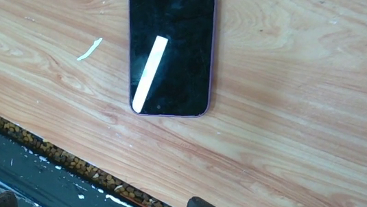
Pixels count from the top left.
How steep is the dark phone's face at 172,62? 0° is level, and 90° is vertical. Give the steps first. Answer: Normal (right, down, forward): (-0.21, 0.07, -0.98)
Up: (-0.22, 0.09, -0.97)
Result: 2°.
